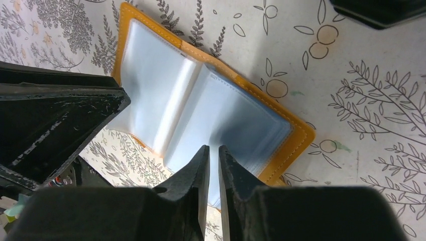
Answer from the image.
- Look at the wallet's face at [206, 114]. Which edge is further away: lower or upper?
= lower
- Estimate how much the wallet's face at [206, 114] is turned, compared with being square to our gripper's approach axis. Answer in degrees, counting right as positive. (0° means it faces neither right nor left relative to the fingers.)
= -33
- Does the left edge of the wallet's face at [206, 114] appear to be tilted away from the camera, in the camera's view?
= yes
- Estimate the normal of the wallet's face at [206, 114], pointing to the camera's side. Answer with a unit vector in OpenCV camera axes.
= [-0.50, 0.31, -0.81]
